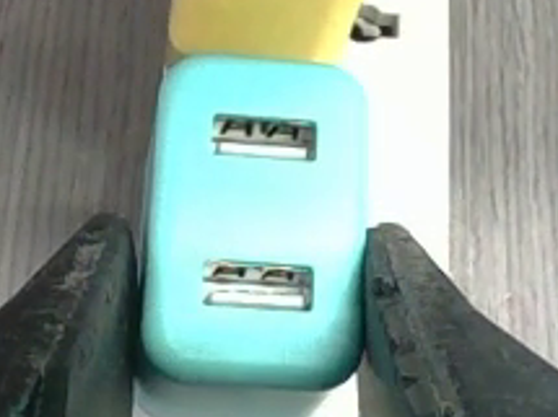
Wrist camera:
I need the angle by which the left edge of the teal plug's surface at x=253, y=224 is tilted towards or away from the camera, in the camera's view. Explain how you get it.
Normal (right, down, forward): (0.12, -0.23, -0.97)
Result: Towards the camera by 6°.
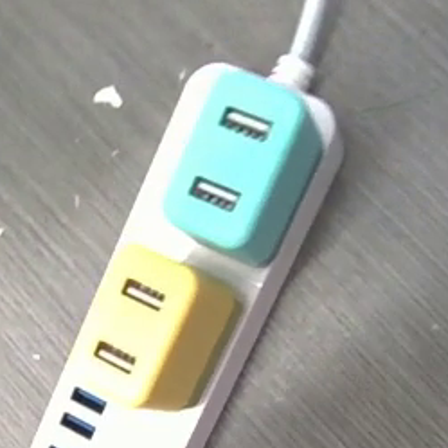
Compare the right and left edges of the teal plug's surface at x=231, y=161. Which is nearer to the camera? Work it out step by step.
Normal (right, down, forward): (-0.20, -0.16, -0.97)
Result: The right edge.
